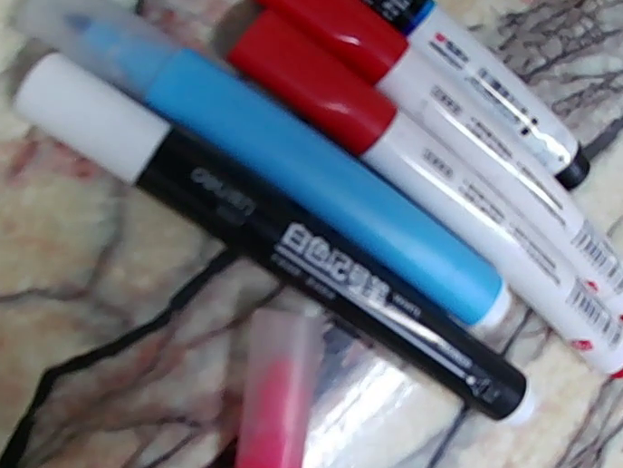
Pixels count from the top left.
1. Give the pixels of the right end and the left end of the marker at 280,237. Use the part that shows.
532,411 and 25,76
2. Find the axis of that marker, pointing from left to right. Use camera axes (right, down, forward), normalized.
[0.80, 0.55, 0.24]
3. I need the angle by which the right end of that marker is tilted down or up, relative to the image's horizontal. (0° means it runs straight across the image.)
33° down
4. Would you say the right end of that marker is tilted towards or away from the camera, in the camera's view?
away
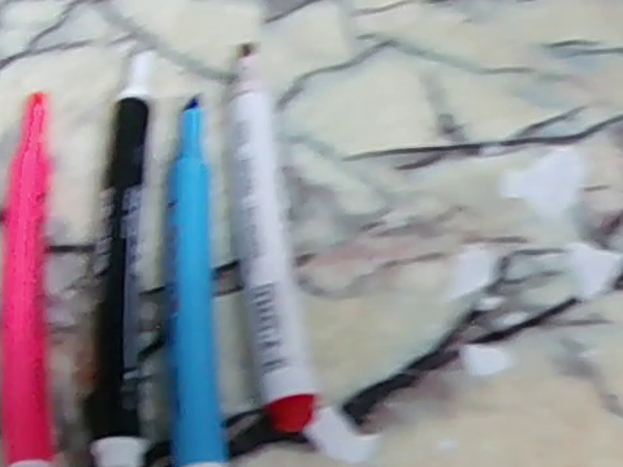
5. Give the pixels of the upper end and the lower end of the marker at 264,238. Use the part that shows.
249,44 and 297,433
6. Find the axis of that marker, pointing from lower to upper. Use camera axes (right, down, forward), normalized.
[-0.16, -0.89, 0.43]
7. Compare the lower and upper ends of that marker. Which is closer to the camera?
lower
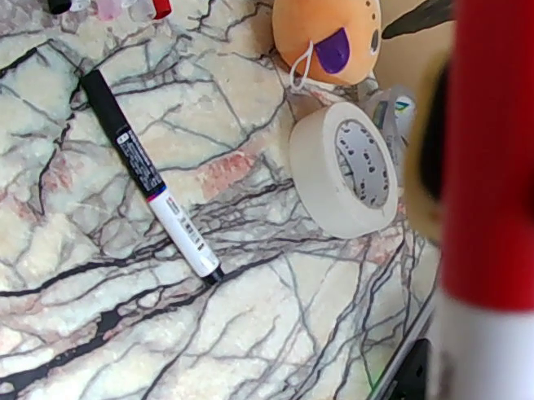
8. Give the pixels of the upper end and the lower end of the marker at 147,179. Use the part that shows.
88,73 and 217,282
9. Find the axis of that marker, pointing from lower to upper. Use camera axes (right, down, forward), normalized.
[-0.54, -0.81, -0.21]
